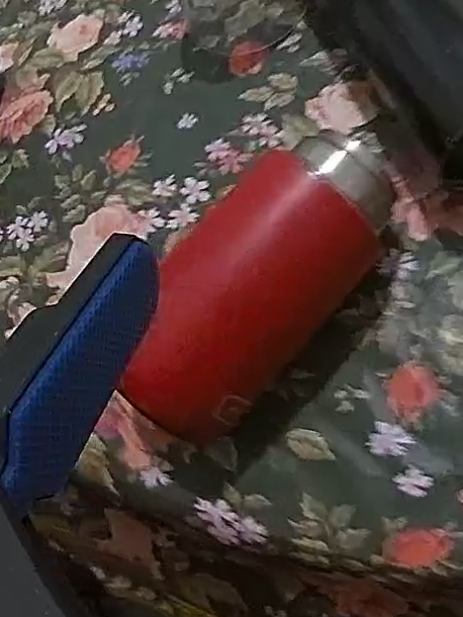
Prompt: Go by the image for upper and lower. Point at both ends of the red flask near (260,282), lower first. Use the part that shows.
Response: (152,421) and (370,140)

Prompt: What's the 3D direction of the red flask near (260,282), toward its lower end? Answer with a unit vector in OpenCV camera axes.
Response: [-0.61, 0.79, 0.00]

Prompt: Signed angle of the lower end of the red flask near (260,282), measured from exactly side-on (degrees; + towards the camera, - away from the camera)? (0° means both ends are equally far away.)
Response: 4

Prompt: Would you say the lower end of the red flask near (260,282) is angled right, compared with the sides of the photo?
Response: No.

